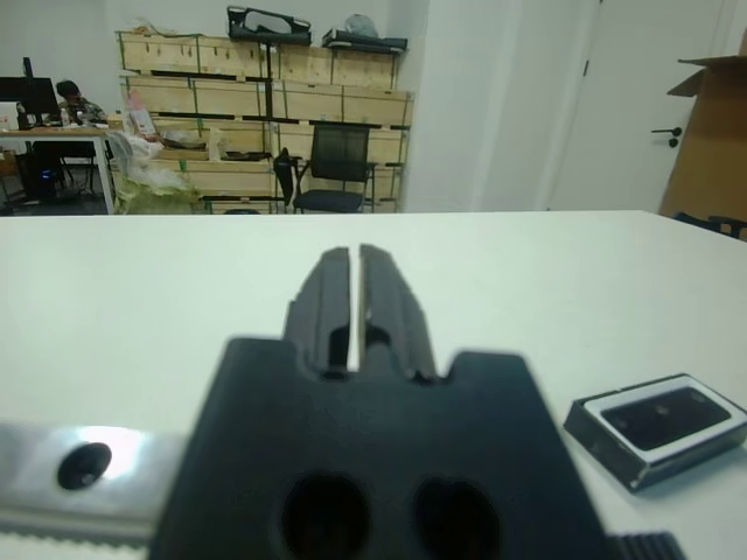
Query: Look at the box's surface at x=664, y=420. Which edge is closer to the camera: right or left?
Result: The left edge.
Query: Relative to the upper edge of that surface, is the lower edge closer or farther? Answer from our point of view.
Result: Closer.
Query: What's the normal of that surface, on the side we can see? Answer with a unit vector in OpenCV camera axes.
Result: x=0.08, y=-0.90, z=-0.42
